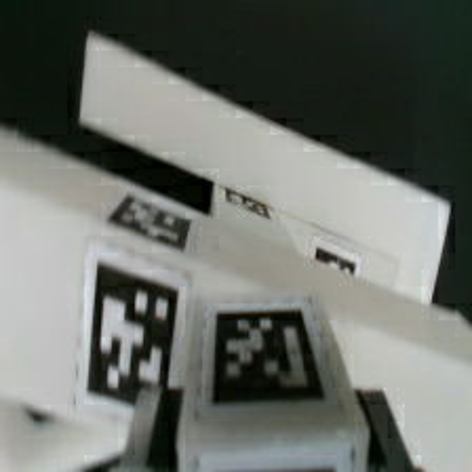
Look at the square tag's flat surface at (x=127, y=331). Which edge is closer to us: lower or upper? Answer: Upper.
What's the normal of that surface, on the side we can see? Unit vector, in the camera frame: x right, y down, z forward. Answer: [0.06, 0.23, -0.97]
